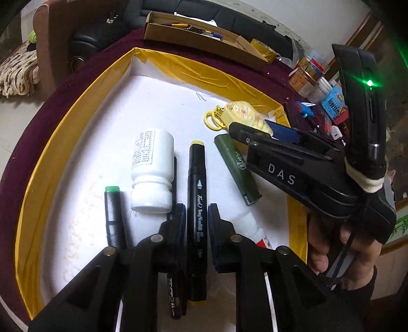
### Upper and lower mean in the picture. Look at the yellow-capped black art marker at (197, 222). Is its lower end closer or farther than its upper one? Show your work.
Ends: lower (197, 301); upper (196, 141)
Axis, upper to lower (right, down, forward): x=0.02, y=0.89, z=-0.46
Result: Closer.

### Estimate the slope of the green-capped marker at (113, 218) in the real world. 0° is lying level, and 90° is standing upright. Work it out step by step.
Ends: lower (118, 249); upper (111, 186)
Axis, upper to lower (right, down, forward): x=0.25, y=0.89, z=-0.38
Up: x=0.37, y=-0.42, z=-0.83
Result: 2°.

